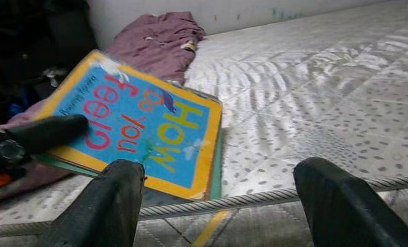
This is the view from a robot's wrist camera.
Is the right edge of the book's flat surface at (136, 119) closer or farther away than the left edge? farther away
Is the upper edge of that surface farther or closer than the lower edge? farther
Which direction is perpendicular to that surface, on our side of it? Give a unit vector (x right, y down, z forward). (0.39, -0.57, -0.72)
